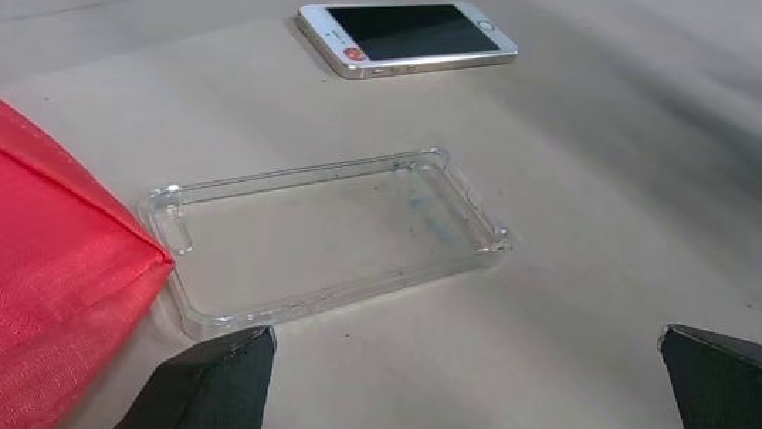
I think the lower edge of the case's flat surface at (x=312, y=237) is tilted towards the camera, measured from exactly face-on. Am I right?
Yes
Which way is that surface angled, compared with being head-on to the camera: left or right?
Right
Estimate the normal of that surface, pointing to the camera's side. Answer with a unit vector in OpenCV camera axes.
x=0.22, y=-0.72, z=-0.66
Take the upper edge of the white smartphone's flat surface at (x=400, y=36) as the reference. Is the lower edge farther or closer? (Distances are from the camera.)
Closer
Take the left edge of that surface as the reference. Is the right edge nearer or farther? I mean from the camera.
Farther
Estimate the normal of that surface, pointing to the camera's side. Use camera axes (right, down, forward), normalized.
x=0.20, y=-0.71, z=-0.67
